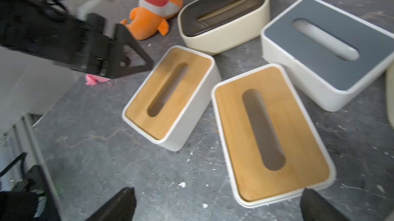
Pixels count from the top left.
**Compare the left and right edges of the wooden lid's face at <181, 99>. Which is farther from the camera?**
Left.

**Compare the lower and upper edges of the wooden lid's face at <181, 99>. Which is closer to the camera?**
Lower.

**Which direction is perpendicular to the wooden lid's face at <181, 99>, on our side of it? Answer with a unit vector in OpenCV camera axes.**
x=-0.39, y=-0.41, z=-0.82

